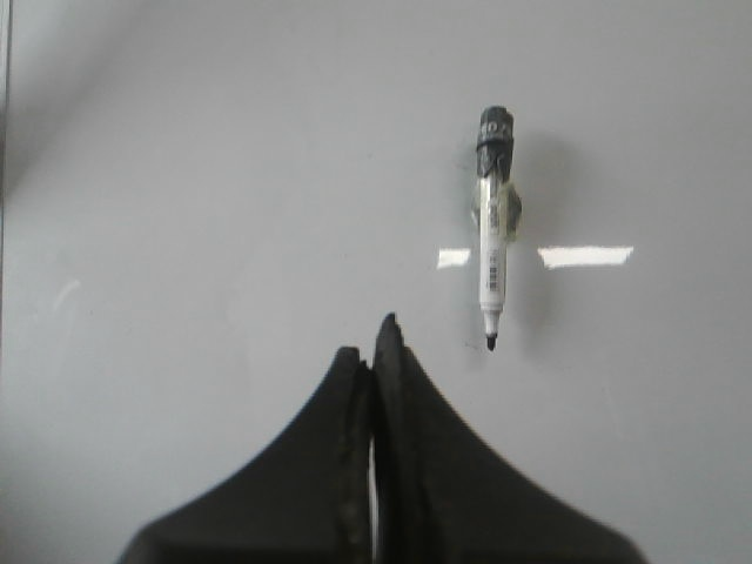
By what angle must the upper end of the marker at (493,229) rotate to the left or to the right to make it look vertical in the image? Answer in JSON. {"turn": "left", "degrees": 1}
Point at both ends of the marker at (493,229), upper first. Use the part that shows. (496,107) and (490,349)
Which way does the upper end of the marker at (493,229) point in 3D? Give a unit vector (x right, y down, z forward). x=0.01, y=-1.00, z=-0.09
